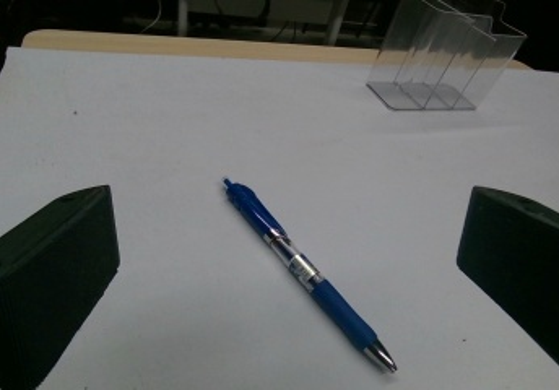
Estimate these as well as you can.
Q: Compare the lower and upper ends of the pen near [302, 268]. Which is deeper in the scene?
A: The upper end.
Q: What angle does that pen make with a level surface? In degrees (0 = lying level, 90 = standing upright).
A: 2°.
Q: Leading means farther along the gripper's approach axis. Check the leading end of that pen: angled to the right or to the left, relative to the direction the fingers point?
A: To the left.
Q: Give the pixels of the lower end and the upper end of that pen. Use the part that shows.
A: [391, 373] and [225, 177]
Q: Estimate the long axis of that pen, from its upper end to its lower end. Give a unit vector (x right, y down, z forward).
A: (0.59, 0.64, -0.49)
